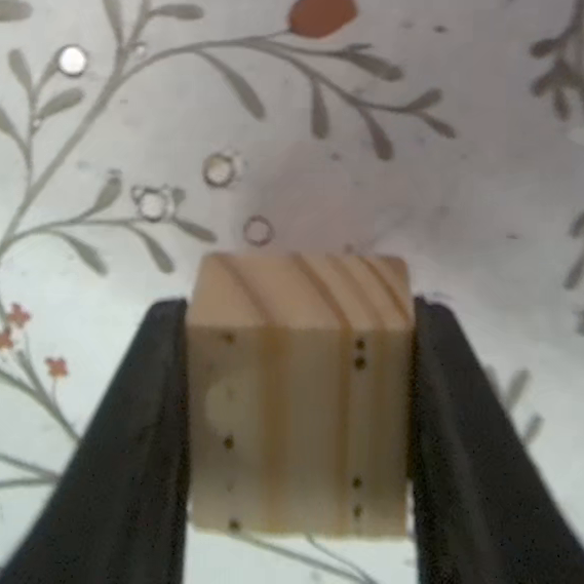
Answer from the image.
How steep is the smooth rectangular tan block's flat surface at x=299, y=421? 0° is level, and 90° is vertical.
7 deg

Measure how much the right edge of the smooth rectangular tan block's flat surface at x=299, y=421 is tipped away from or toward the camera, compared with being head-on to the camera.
1 deg away from the camera

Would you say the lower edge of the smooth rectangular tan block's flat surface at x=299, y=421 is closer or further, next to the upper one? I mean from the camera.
Further

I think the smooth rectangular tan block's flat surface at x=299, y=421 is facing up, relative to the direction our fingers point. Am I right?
Yes

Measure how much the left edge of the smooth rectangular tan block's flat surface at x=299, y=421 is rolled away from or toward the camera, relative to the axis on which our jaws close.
1 deg toward the camera

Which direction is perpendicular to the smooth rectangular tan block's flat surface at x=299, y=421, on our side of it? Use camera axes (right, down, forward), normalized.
[0.01, 0.49, -0.87]

